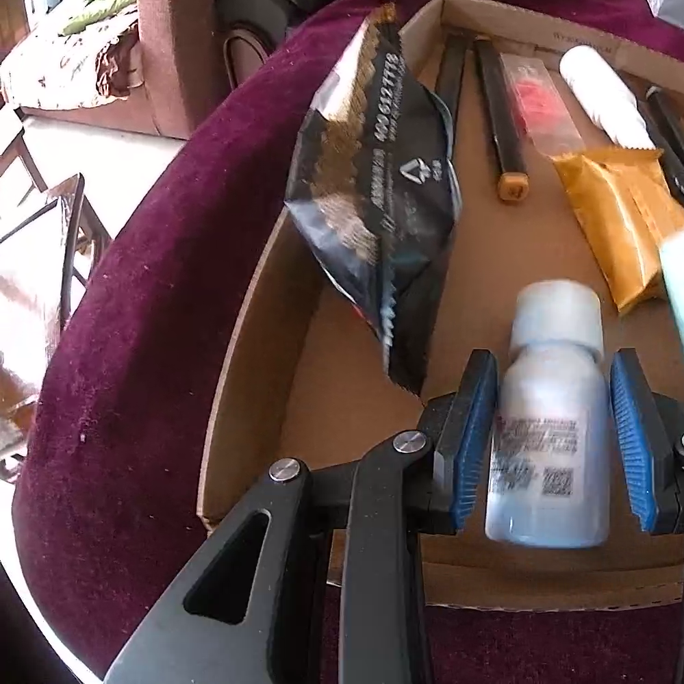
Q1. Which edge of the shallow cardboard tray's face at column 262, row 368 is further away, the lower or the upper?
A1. Lower.

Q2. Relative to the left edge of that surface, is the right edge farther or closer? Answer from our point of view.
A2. Farther.

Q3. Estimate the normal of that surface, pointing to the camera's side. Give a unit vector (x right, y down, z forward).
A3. x=0.92, y=0.11, z=-0.38

